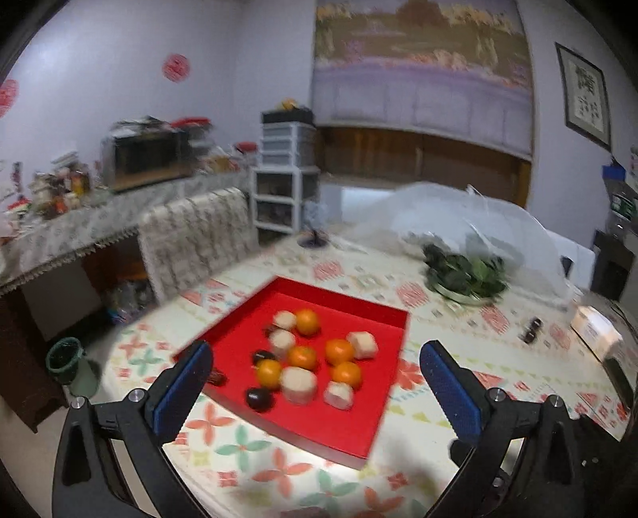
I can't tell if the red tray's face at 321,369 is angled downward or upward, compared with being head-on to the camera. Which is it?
upward
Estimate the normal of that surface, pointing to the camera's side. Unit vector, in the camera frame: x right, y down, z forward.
[0.05, -0.91, -0.41]
